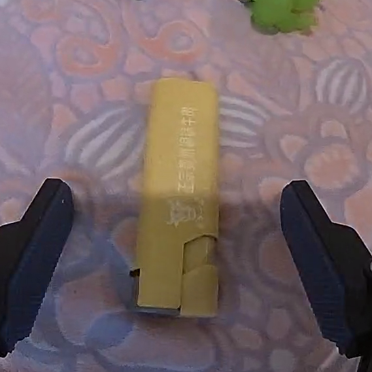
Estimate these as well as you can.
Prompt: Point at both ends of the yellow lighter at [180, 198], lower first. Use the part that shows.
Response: [170, 317] and [188, 77]

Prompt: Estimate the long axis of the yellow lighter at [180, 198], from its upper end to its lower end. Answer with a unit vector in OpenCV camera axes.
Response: [-0.06, 0.92, -0.40]

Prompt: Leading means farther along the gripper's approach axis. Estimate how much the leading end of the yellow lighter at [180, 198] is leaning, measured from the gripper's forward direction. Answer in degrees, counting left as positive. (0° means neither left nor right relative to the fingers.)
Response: -6

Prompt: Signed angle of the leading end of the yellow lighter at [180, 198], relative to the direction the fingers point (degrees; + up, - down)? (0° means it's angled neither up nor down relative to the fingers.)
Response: 37

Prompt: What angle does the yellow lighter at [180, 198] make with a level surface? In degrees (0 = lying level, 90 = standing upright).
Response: 1 deg

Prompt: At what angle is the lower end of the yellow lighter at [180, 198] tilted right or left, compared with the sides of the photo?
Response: Left by 4 deg

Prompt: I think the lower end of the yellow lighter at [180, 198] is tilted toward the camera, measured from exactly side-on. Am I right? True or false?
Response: True

